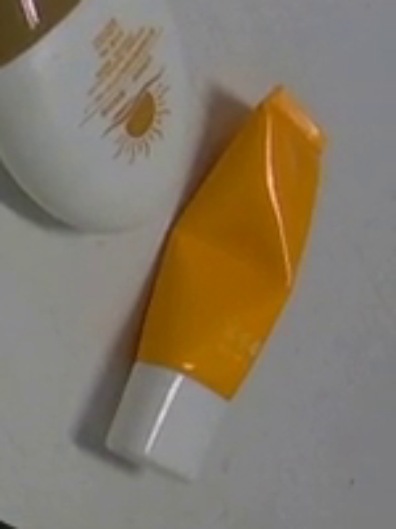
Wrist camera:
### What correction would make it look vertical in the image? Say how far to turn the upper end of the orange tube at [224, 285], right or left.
turn it left by 22 degrees

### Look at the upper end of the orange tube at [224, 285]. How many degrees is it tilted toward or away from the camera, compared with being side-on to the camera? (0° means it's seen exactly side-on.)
away by 13 degrees

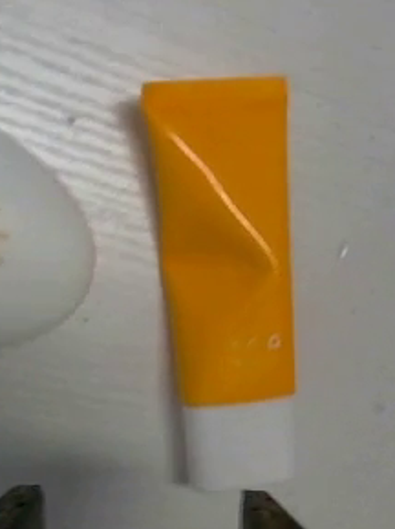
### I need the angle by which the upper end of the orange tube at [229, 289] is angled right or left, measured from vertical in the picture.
left by 5 degrees

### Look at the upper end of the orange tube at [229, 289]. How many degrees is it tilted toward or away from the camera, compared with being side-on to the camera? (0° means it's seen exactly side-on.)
toward by 4 degrees

